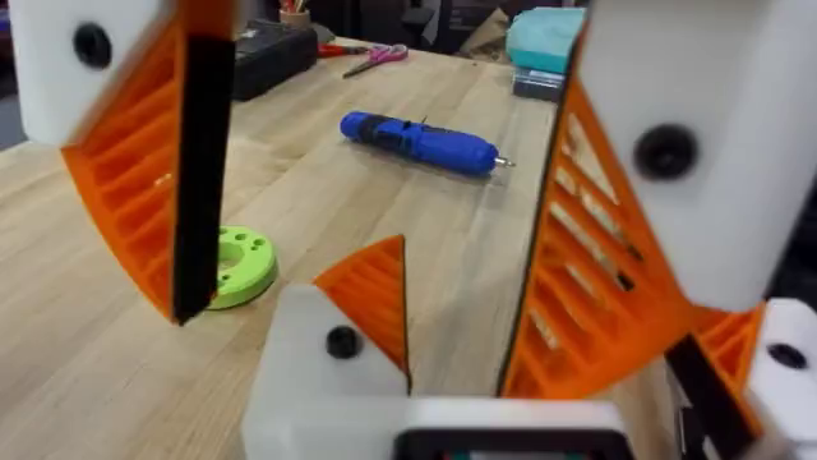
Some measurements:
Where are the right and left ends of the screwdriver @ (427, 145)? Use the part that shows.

(514, 167) and (341, 122)

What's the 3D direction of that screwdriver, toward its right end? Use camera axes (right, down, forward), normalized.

[0.90, 0.30, -0.33]

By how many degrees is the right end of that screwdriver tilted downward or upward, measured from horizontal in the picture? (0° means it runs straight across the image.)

15 degrees downward.

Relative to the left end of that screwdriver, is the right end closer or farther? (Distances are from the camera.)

Closer.

